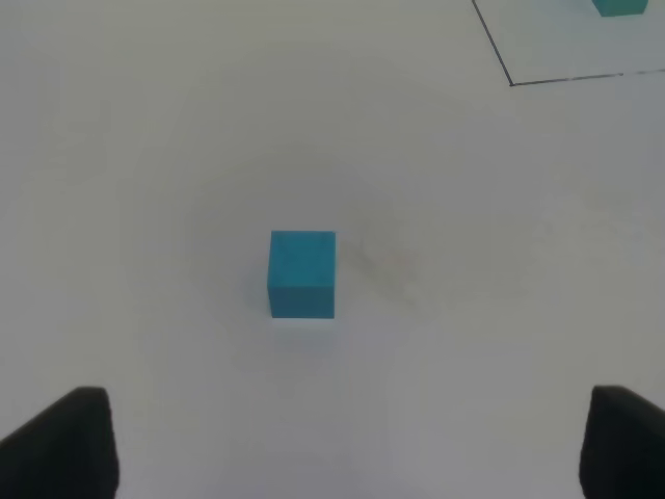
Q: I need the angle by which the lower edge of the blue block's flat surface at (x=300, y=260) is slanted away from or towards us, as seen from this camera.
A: 33 degrees towards
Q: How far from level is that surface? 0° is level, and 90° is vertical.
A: 2 degrees
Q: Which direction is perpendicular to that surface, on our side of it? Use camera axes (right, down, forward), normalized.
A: x=0.02, y=-0.56, z=-0.83
